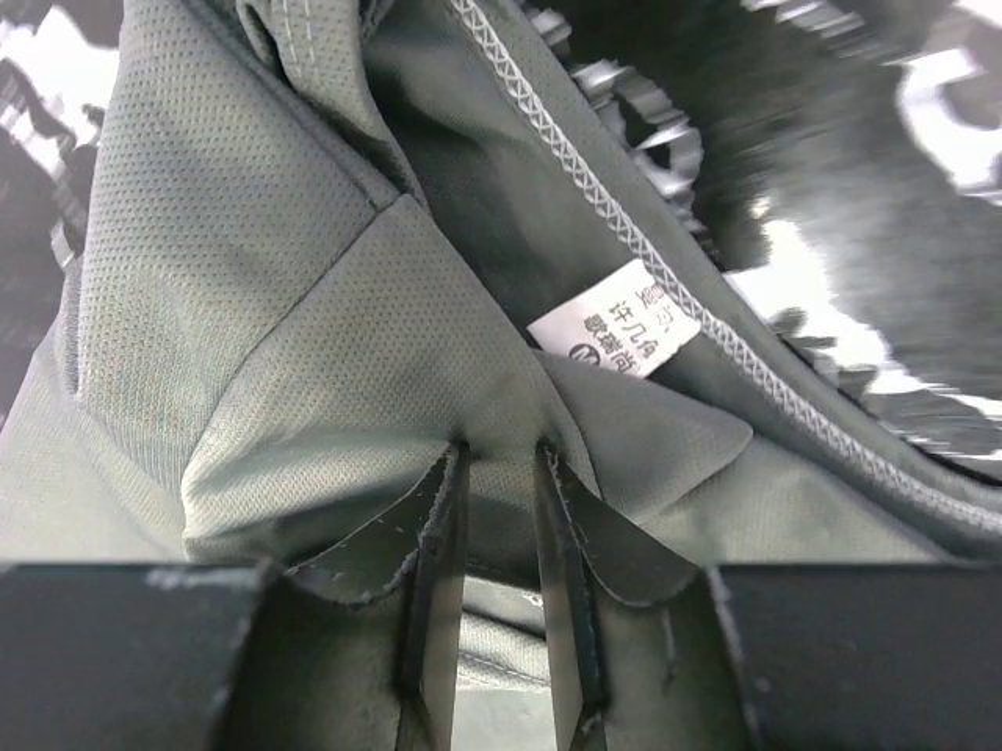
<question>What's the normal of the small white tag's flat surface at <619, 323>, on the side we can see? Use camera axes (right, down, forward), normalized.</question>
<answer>[-0.20, 0.46, -0.87]</answer>
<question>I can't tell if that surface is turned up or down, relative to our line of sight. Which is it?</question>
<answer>down</answer>
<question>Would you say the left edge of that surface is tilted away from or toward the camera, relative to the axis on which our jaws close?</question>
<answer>away from the camera</answer>
